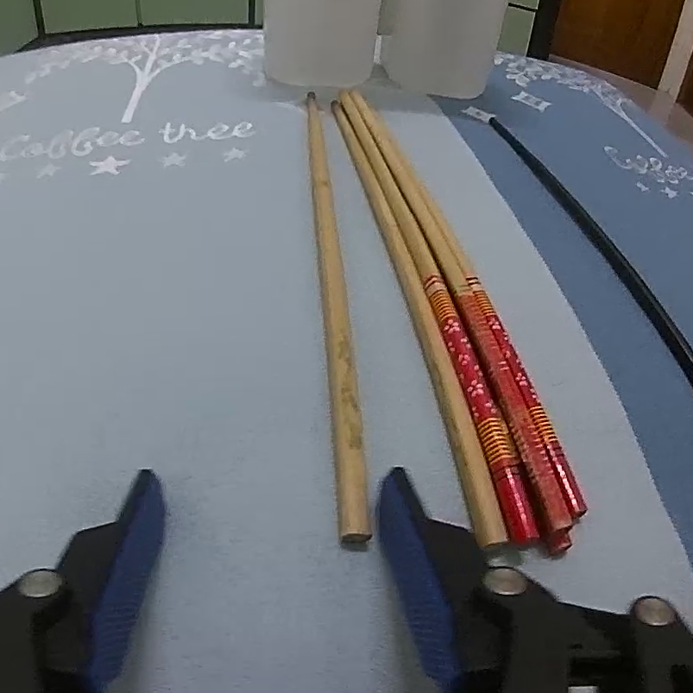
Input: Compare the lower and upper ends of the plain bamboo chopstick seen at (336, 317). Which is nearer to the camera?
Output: lower
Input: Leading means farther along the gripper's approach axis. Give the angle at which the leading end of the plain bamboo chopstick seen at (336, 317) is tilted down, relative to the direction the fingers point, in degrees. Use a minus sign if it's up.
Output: -35
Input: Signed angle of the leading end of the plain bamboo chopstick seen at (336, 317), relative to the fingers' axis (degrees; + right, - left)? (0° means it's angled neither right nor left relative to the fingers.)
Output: 1
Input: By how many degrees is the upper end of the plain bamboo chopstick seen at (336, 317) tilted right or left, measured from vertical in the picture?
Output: 6 degrees left
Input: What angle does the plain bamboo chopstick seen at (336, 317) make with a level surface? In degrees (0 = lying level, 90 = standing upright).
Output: 0 degrees
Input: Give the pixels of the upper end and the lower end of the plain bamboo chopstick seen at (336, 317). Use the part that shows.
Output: (308, 92) and (355, 543)
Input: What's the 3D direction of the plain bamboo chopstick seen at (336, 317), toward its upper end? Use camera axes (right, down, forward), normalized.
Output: (-0.08, -0.77, 0.63)
